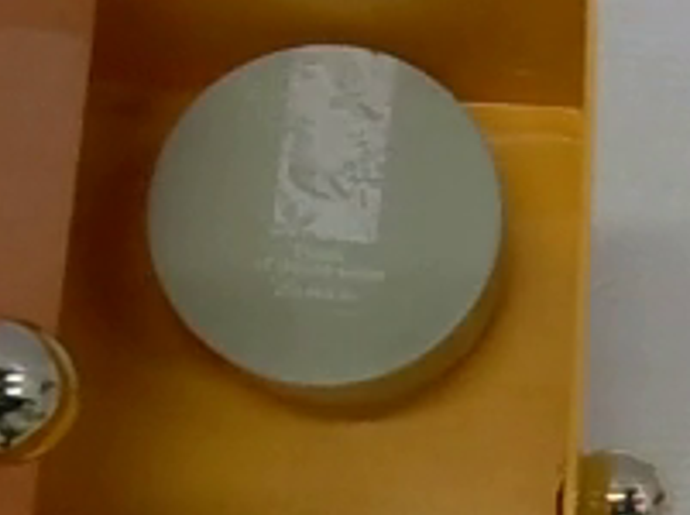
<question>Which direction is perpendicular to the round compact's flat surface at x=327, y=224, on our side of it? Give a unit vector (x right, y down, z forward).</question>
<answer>(-0.15, -0.32, -0.93)</answer>
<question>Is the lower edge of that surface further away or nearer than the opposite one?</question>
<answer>nearer</answer>
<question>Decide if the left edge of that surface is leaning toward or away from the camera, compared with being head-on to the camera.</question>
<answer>away</answer>
